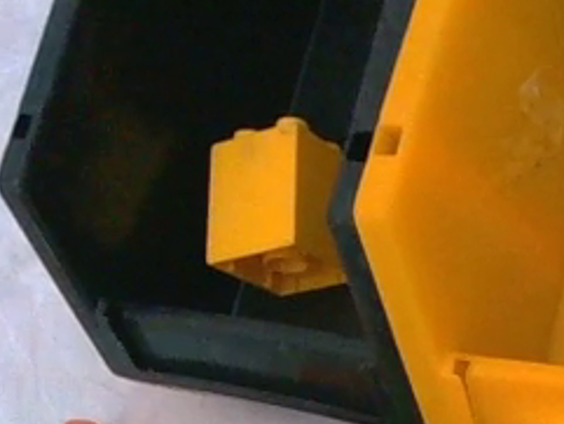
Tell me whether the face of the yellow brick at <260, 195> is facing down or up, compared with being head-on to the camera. up
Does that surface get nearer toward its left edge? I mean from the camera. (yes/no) no
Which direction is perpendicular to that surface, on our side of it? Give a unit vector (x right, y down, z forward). [-0.62, -0.36, -0.70]
